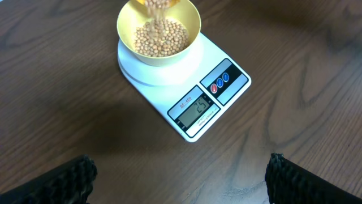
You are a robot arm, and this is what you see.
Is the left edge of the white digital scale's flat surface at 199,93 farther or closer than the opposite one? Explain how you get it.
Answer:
Normal (right, down, forward): (0.08, -0.26, -0.96)
Result: Closer
